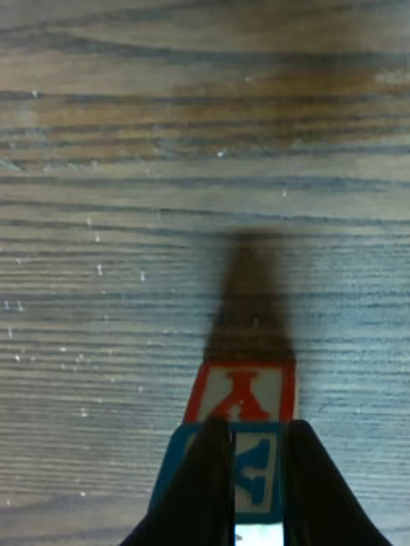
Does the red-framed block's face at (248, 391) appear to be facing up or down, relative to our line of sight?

up

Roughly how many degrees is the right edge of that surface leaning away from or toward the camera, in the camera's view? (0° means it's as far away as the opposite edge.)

1 degree toward the camera

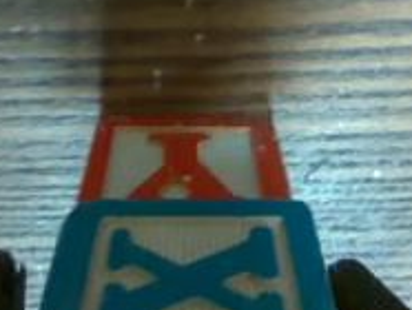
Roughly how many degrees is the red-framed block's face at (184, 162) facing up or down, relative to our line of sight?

62 degrees up

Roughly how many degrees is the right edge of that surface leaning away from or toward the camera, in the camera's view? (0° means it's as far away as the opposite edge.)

3 degrees away from the camera

